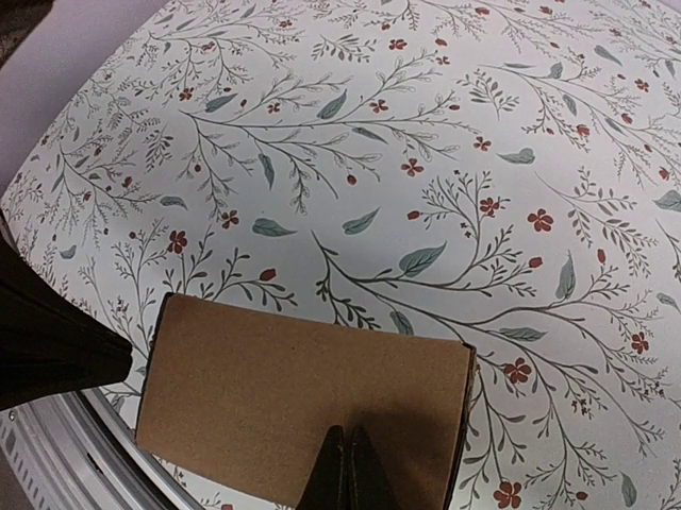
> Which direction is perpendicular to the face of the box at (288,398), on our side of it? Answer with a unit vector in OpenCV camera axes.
x=-0.18, y=-0.37, z=-0.91
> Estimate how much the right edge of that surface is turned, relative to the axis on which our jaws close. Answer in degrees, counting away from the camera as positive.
-10
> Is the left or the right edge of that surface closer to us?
The right edge.
